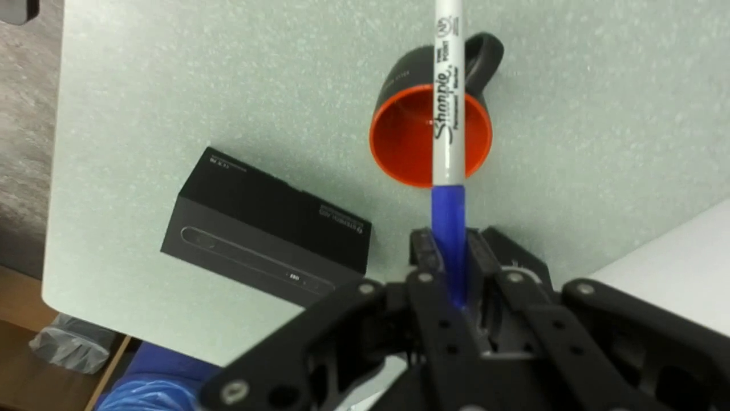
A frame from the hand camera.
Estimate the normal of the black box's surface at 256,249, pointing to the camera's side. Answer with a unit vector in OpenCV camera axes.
x=-0.10, y=0.69, z=-0.72
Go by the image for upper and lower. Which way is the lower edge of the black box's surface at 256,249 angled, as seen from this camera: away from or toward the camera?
Away.
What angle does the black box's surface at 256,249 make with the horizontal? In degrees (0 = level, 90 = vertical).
1 degree.
